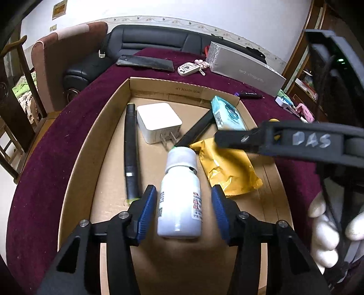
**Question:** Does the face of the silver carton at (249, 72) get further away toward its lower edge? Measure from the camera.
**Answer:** Yes.

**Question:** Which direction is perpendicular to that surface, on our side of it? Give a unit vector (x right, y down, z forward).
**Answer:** x=-0.05, y=0.78, z=-0.63

